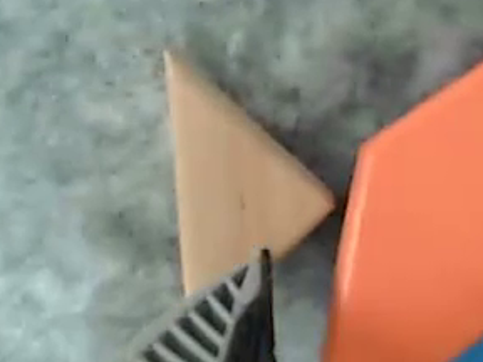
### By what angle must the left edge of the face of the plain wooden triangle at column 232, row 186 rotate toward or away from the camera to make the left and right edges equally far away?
Turn it 10° toward the camera.

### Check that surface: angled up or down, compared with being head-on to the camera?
Down.

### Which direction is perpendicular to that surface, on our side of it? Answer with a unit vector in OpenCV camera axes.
(-0.16, 0.22, -0.96)

